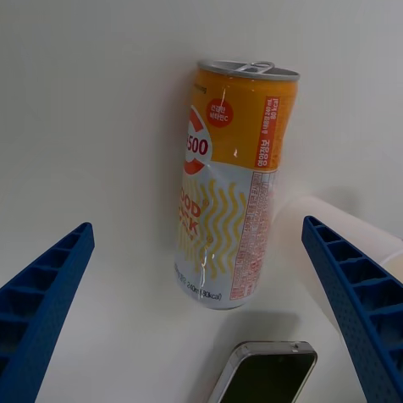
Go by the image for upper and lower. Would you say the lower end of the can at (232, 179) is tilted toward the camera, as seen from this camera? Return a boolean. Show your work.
Ends: lower (214, 308); upper (249, 59)
Axis, upper to lower (right, down, forward): [-0.10, 0.87, 0.47]
Result: False

